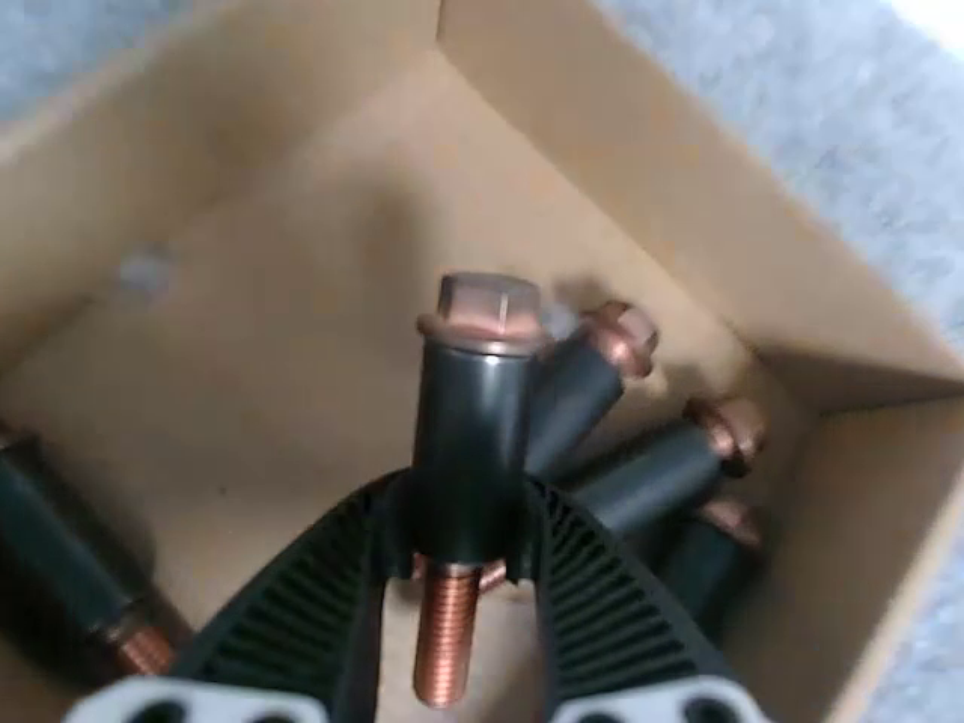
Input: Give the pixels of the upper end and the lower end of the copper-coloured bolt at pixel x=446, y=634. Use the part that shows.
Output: x=456, y=565 and x=437, y=707
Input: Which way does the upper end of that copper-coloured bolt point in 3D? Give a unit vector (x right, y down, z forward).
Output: [0.13, -0.98, -0.13]
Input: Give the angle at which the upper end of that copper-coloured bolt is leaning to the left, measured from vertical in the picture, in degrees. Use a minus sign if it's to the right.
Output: -8
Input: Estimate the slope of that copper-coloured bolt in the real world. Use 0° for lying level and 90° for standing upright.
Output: 24°
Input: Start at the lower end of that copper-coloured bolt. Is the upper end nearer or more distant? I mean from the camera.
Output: Nearer
